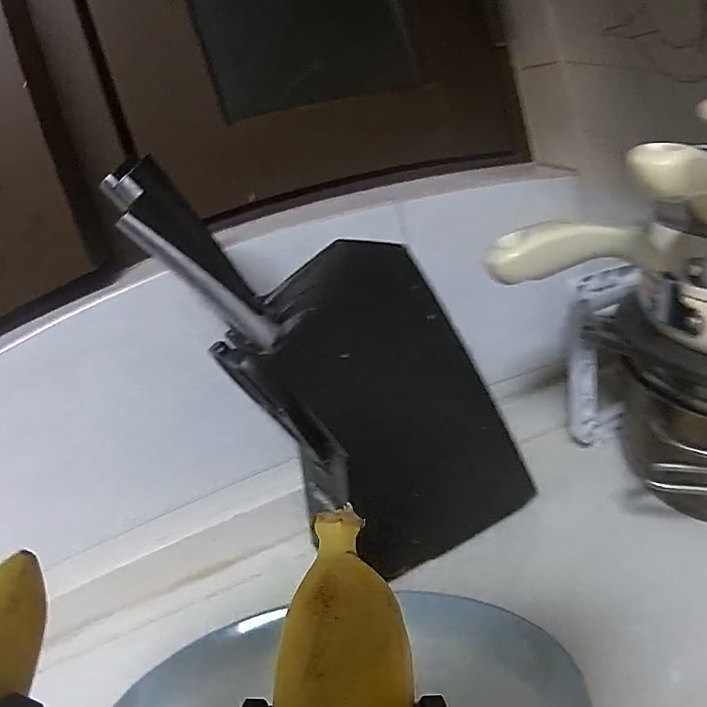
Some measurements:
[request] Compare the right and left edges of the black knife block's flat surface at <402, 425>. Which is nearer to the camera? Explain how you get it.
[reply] Normal (right, down, forward): [0.46, 0.23, -0.86]
Result: the left edge
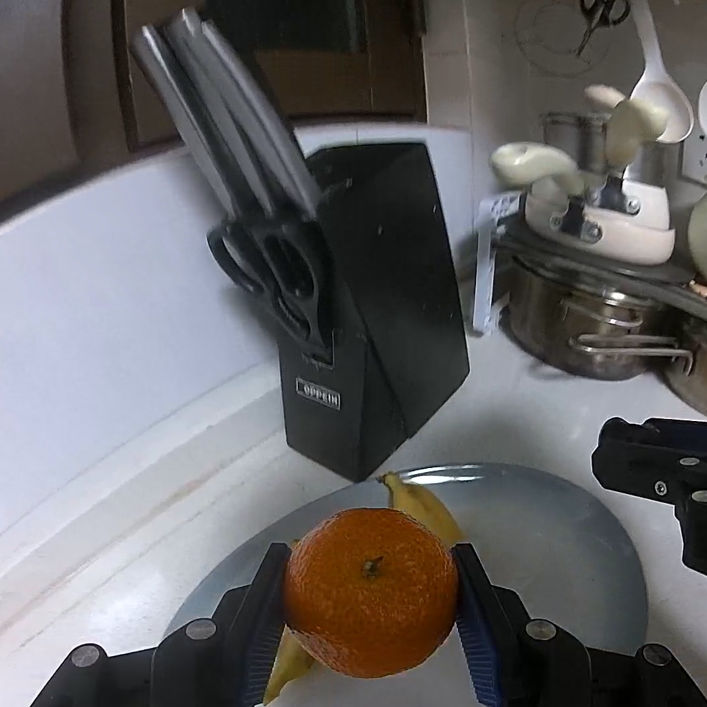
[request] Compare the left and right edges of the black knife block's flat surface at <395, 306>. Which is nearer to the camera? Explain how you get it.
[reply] Normal (right, down, forward): [0.76, 0.28, -0.59]
Result: the left edge
